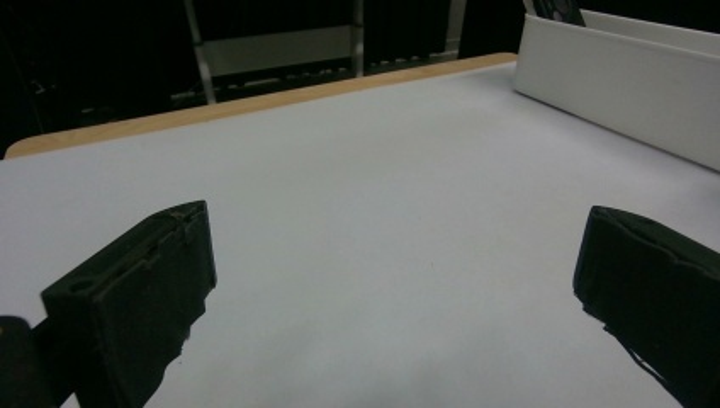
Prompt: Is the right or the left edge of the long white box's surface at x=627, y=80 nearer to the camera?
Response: right

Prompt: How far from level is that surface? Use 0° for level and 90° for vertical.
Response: 87 degrees

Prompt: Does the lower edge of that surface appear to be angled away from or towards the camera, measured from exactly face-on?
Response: away

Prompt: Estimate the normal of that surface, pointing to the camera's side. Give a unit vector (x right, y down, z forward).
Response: [-0.84, 0.36, -0.41]

